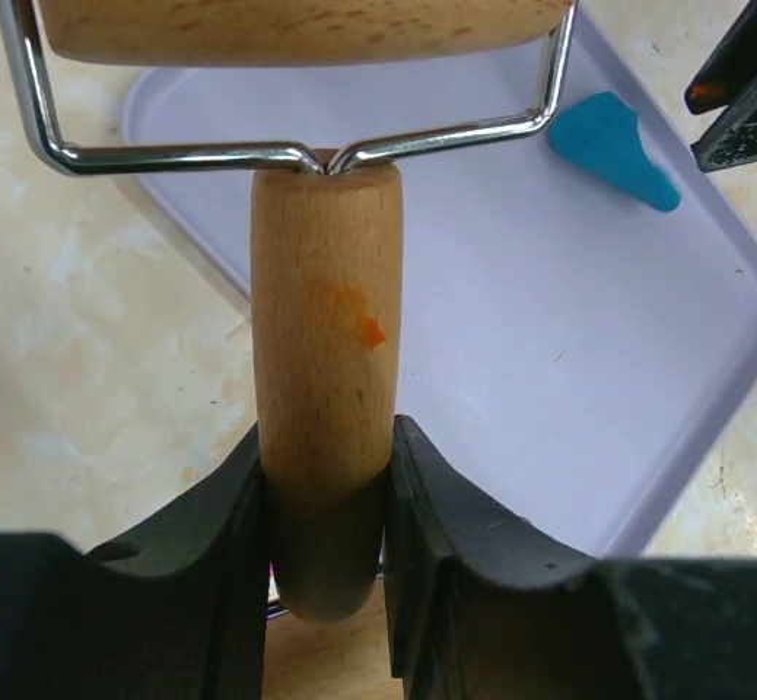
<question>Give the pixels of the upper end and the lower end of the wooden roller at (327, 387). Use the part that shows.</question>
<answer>(327, 163) and (326, 620)</answer>
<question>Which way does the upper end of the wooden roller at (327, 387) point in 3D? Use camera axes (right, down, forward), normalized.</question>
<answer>[0.03, -0.91, -0.41]</answer>
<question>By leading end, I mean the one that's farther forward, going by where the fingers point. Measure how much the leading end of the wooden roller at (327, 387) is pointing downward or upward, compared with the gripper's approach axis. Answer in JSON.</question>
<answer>{"direction": "up", "degrees": 64}</answer>
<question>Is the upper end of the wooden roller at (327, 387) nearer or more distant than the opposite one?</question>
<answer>nearer</answer>
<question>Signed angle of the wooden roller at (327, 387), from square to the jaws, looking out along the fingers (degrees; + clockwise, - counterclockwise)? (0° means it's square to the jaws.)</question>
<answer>0</answer>
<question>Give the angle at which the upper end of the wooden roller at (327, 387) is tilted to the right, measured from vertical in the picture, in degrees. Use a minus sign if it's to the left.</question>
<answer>0</answer>
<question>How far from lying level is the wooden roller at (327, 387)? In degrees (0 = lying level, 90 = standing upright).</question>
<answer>26 degrees</answer>
